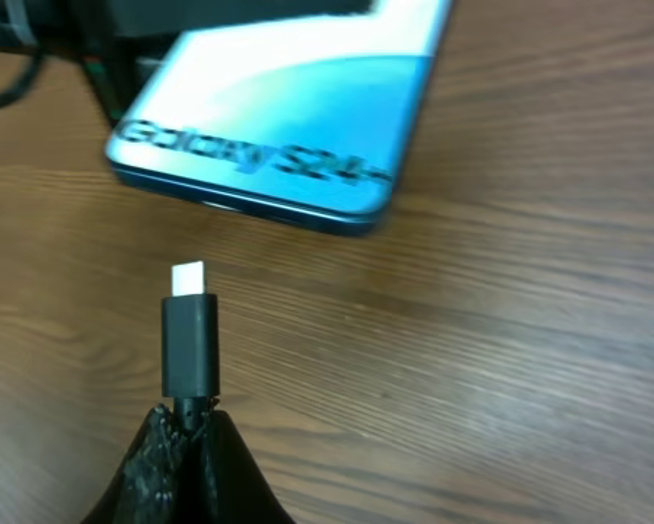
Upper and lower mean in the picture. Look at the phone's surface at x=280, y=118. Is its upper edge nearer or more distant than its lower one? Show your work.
Normal (right, down, forward): (0.02, -0.51, -0.86)
Result: More distant.
